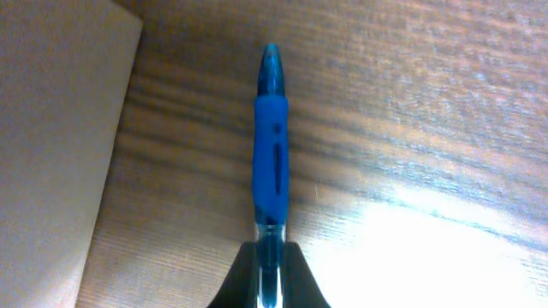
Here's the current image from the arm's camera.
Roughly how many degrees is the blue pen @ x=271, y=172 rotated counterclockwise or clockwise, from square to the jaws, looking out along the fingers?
0°
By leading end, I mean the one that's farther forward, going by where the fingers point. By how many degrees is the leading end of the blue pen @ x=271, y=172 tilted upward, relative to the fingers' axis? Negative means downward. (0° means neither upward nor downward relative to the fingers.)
64
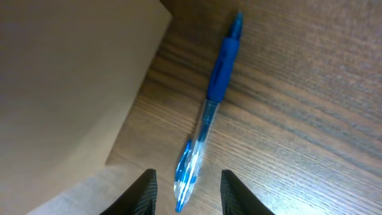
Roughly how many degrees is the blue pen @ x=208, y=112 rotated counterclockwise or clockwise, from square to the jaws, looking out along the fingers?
clockwise by 17°
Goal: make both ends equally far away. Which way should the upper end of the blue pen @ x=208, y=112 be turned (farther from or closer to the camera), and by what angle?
turn it farther from the camera by 17°
